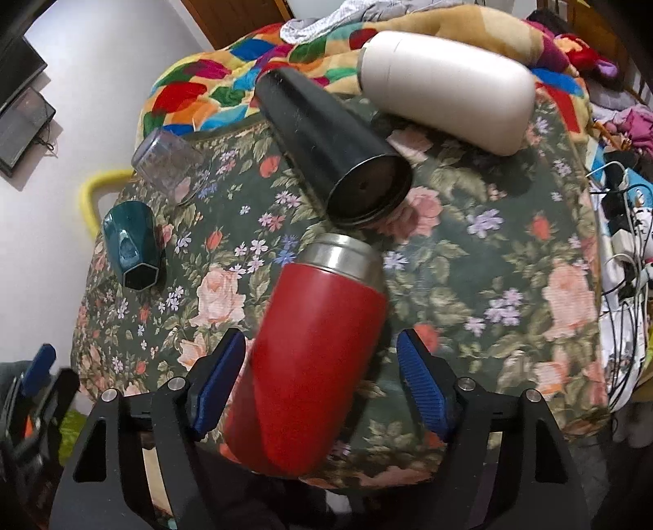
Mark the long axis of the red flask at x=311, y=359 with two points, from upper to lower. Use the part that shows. x=354, y=238 and x=265, y=475
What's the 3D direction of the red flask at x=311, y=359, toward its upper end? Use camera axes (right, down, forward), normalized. x=0.33, y=-0.91, z=0.23
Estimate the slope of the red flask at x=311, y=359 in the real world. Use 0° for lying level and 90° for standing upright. 0 deg.
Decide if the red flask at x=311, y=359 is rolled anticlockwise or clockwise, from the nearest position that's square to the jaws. Clockwise.
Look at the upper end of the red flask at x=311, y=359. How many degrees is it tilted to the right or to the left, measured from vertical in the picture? 21 deg right.
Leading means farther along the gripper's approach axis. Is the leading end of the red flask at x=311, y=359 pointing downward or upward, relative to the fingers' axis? Up.
